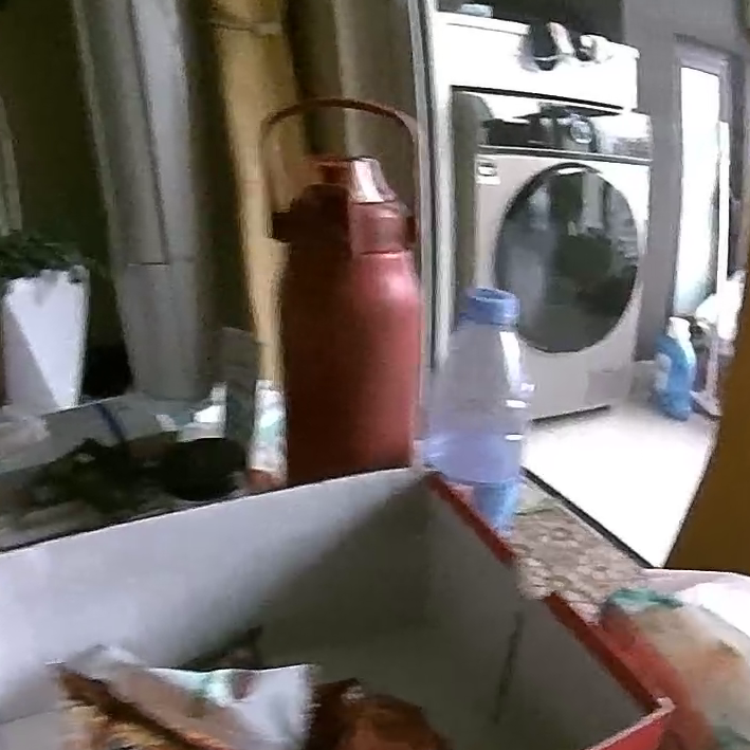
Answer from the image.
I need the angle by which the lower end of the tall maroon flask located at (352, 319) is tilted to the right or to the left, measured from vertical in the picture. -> Right by 3 deg.
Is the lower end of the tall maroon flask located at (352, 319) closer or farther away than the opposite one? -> Farther away.
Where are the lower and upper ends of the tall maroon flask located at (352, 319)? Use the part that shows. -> (358, 485) and (338, 155)
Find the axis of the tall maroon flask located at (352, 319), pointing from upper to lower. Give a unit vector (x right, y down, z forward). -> [0.01, 0.96, 0.29]
